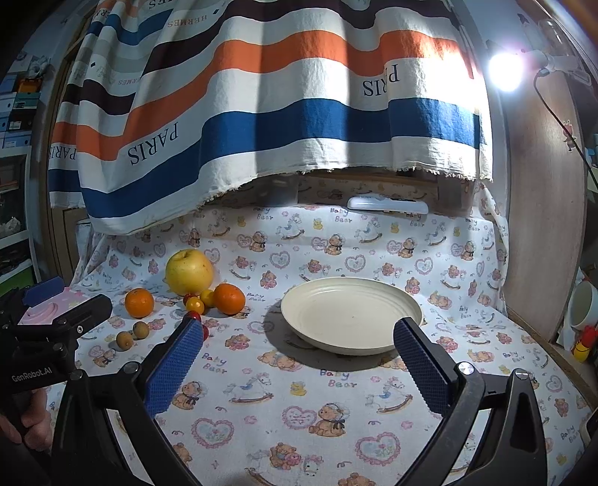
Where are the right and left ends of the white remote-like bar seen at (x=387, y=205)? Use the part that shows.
(x=429, y=209) and (x=346, y=202)
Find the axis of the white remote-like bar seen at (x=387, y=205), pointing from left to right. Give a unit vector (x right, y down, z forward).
x=0.96, y=0.07, z=-0.26
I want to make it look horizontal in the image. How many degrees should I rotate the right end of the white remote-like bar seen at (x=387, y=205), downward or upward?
Turn it 5 degrees upward
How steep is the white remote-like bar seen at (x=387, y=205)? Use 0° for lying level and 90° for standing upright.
0 degrees
